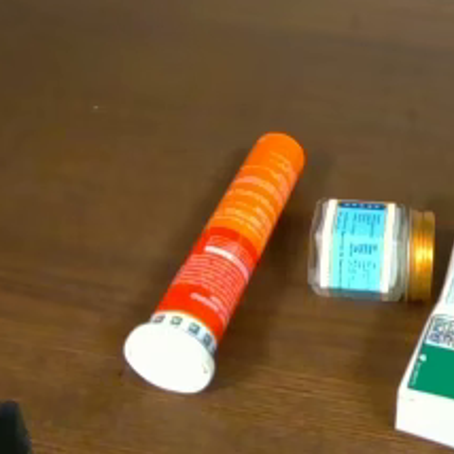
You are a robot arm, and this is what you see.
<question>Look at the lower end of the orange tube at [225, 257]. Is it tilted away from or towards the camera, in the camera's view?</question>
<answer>Towards the camera.</answer>
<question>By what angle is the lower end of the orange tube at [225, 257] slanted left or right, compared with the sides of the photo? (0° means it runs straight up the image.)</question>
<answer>28° left.</answer>
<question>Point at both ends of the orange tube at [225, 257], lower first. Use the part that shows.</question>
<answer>[158, 386] and [288, 136]</answer>
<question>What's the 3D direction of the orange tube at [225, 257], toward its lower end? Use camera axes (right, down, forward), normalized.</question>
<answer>[-0.35, 0.65, -0.67]</answer>
